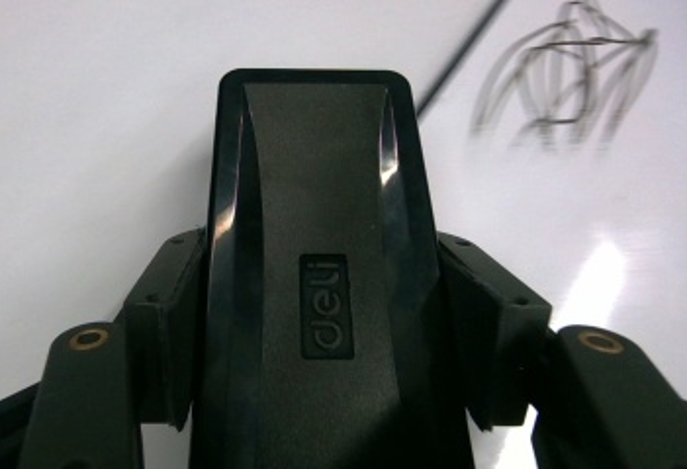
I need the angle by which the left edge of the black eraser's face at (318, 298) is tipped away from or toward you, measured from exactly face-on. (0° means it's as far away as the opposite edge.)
toward me by 8 degrees
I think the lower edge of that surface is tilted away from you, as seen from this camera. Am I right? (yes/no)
no
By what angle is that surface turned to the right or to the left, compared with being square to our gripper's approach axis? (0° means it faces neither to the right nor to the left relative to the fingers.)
to the right by 3 degrees
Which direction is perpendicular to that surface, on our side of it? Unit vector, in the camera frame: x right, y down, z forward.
x=0.18, y=-0.42, z=-0.89
